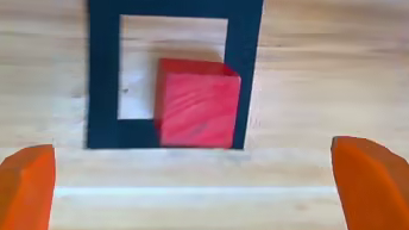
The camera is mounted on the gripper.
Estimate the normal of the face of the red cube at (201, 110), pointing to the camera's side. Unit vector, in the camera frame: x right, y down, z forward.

x=0.18, y=0.33, z=-0.93

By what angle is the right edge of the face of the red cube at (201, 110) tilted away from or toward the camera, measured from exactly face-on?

away by 11°

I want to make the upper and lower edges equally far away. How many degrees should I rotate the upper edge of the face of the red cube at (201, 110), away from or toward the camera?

turn it away from the camera by 19°

